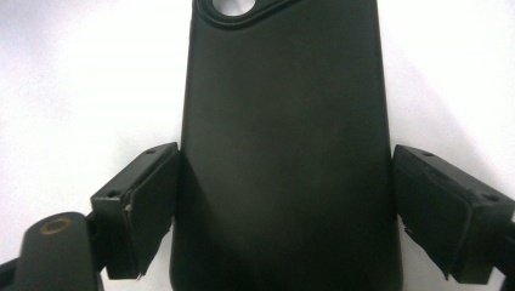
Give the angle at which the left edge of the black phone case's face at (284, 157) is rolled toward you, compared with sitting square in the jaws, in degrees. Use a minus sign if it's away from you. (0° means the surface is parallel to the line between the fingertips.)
-4

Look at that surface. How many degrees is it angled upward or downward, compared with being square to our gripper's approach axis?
26 degrees up

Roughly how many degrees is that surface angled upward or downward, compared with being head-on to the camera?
6 degrees up

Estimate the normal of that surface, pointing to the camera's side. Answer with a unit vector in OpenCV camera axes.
[-0.05, -0.14, -0.99]

